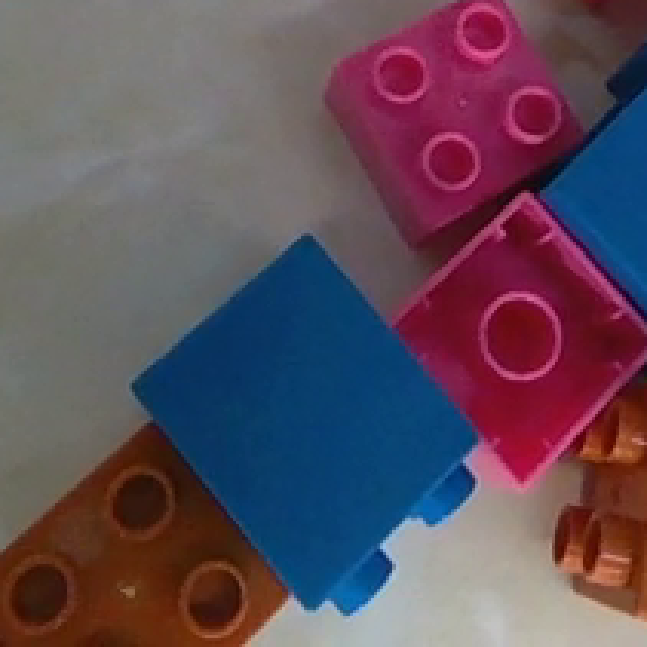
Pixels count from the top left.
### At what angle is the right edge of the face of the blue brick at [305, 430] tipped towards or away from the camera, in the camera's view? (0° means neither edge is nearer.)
Away by 4°.

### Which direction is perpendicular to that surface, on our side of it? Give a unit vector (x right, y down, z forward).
[0.08, -0.08, -0.99]

